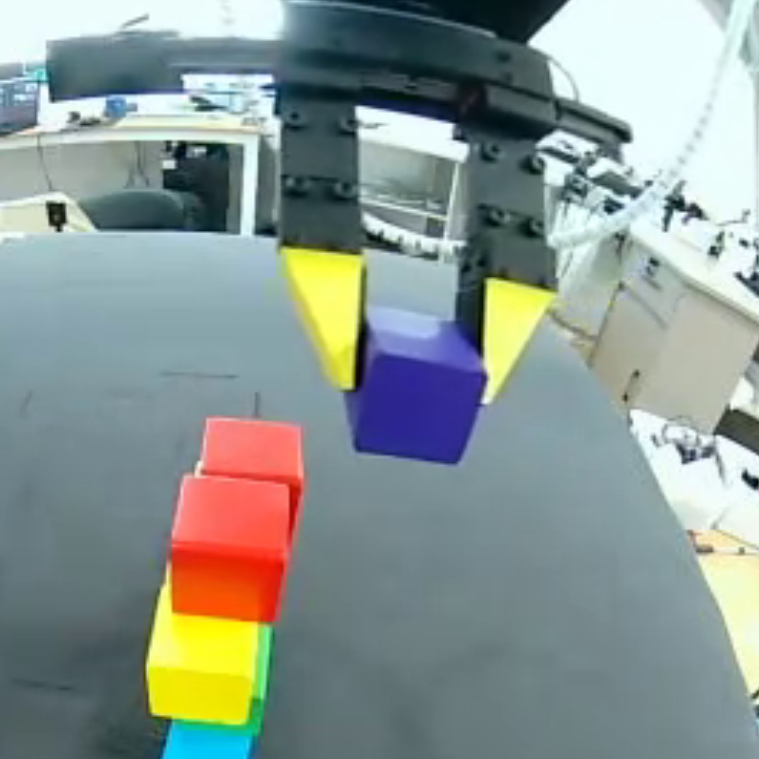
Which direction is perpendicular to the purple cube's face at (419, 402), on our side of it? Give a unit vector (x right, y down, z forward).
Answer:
(0.12, 0.38, -0.91)
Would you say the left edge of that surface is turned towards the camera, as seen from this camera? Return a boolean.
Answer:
true
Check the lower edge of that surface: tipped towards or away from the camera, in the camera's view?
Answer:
away from the camera
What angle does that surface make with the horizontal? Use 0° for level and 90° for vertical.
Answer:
83°
